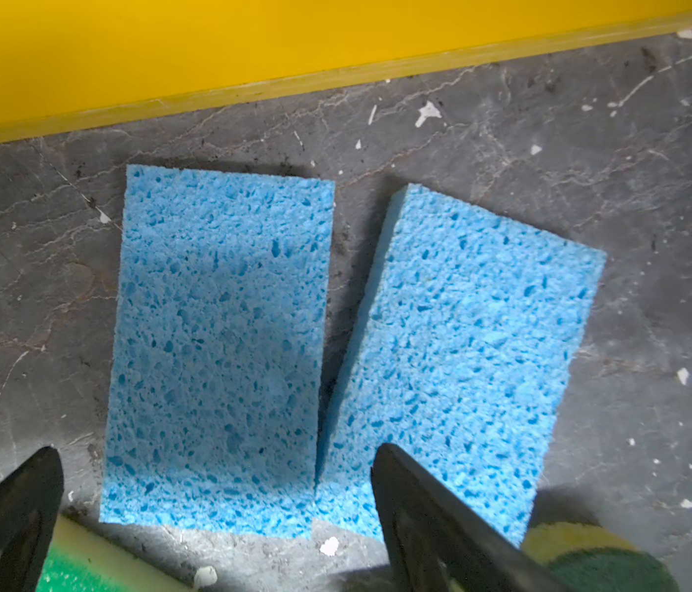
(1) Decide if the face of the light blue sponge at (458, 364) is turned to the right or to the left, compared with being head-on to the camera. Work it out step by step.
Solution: Normal (right, down, forward): (0.34, 0.01, -0.94)
Result: right
